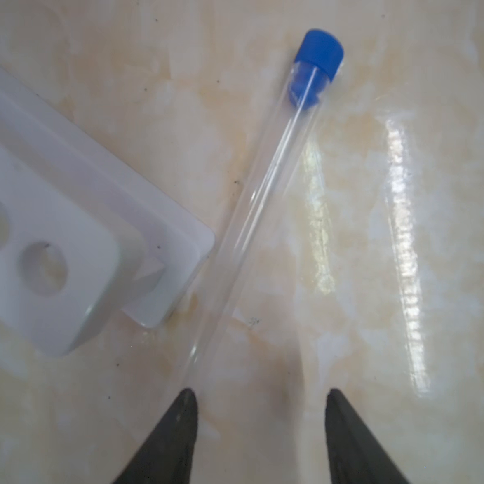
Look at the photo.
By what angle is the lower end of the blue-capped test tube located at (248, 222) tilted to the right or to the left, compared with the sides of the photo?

left by 22 degrees

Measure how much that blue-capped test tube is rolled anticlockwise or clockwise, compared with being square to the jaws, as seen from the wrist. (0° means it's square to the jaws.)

clockwise by 25 degrees

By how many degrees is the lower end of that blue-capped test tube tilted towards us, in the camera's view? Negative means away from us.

-5

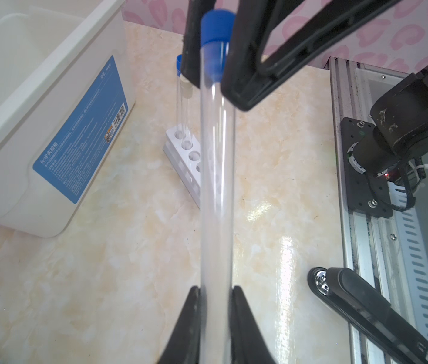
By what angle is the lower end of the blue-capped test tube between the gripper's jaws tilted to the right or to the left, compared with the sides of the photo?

0 degrees

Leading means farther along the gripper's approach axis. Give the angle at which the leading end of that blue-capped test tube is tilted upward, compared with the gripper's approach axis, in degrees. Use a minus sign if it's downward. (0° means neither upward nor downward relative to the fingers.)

68

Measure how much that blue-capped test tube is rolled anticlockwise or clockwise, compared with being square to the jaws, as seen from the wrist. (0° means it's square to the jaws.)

0 degrees

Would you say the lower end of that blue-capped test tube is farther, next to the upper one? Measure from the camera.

yes

